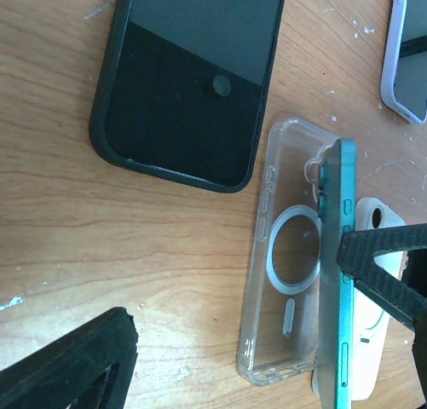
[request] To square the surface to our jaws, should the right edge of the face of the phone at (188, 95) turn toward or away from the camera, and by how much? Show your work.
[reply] Normal (right, down, forward): x=0.56, y=0.08, z=-0.83
Line between the fingertips: x=0.98, y=-0.01, z=-0.18
Result: Turn it 44 degrees toward the camera
